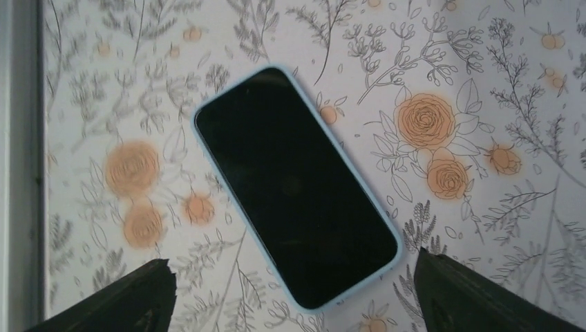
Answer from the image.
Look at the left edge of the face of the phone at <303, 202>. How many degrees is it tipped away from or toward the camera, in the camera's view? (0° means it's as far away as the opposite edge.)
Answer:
Away from the camera by 1°
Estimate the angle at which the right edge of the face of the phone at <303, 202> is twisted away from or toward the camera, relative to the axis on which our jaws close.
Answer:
Toward the camera by 1°
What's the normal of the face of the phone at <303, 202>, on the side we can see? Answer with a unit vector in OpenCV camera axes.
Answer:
[-0.05, -0.16, -0.99]
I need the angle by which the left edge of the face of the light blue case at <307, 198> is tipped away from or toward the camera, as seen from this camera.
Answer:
0°
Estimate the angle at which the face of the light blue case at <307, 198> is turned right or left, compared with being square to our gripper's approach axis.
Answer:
Left by 1°
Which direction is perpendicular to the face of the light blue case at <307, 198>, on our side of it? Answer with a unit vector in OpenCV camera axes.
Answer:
[-0.05, -0.15, -0.99]
